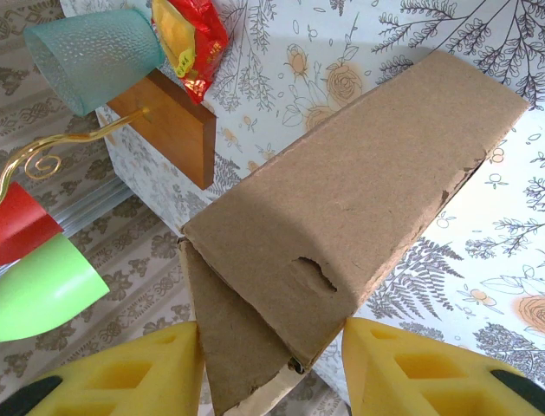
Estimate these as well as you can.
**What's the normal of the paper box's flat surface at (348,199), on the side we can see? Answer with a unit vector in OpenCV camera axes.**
x=0.15, y=-0.52, z=-0.84

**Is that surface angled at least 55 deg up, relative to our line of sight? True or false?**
False.

